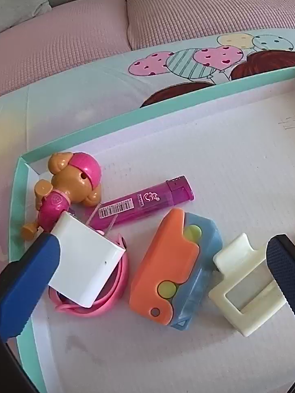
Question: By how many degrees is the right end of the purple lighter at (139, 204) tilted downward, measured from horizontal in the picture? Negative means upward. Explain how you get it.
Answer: Ends: right (190, 185); left (88, 222)
Result: -20

